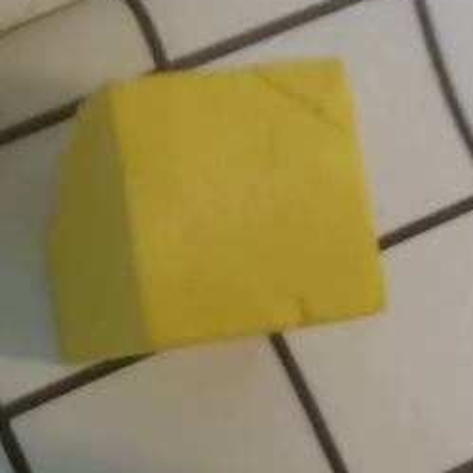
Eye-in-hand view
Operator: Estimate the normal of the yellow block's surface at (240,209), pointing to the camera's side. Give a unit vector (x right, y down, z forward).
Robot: x=0.35, y=-0.30, z=-0.89
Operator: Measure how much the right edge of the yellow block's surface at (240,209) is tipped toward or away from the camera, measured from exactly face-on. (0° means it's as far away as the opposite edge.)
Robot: Away by 22°.
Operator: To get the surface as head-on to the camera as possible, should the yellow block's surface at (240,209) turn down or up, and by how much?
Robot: Turn it down by 20°.
